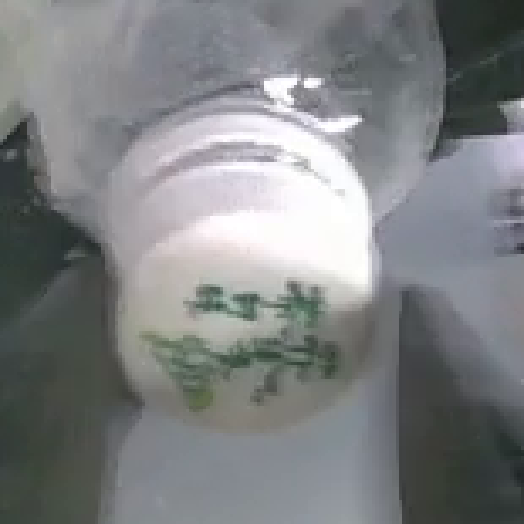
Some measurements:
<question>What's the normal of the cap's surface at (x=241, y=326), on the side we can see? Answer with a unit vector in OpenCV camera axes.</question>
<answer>x=0.03, y=0.44, z=-0.90</answer>
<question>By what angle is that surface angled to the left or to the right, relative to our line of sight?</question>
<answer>1° to the right.</answer>
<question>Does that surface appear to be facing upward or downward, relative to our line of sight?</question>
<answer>Downward.</answer>
